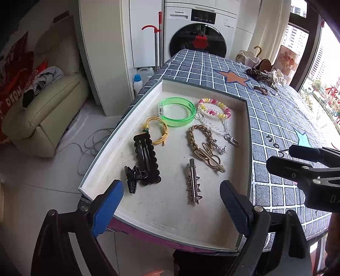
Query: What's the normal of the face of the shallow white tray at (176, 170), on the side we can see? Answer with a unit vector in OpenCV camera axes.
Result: [0.02, -0.60, -0.80]
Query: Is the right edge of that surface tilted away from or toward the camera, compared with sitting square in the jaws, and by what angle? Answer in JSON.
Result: {"direction": "away", "degrees": 1}
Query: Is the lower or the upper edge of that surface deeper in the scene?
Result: the upper edge
